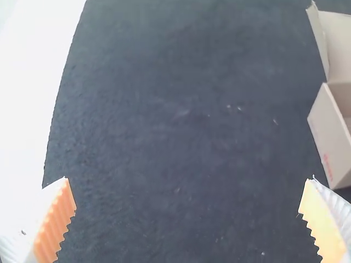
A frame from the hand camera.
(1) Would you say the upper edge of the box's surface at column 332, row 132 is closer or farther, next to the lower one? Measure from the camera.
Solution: closer
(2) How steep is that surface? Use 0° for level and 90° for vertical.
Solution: 90°
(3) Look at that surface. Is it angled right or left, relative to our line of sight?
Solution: left
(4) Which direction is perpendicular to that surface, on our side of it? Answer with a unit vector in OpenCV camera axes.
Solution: x=-1.00, y=0.10, z=0.00
